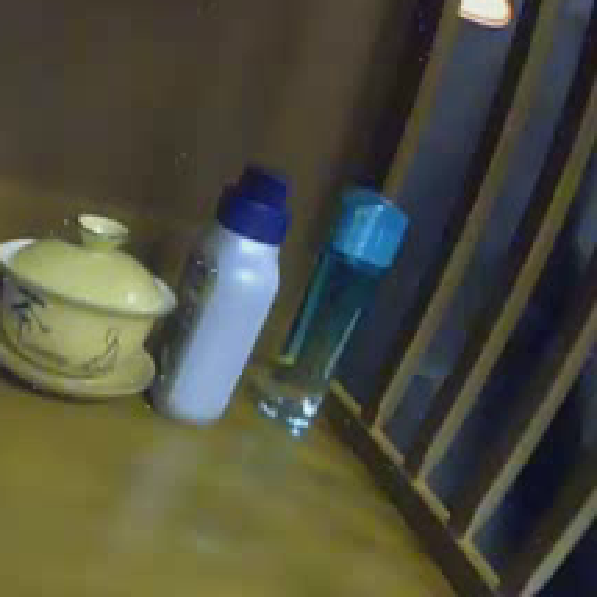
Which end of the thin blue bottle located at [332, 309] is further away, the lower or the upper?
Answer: Lower.
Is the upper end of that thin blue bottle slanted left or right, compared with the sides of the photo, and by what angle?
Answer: 25 deg right.
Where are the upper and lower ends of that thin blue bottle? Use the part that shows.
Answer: [382, 192] and [276, 425]
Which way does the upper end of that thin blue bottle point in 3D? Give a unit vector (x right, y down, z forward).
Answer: (0.37, -0.88, -0.28)
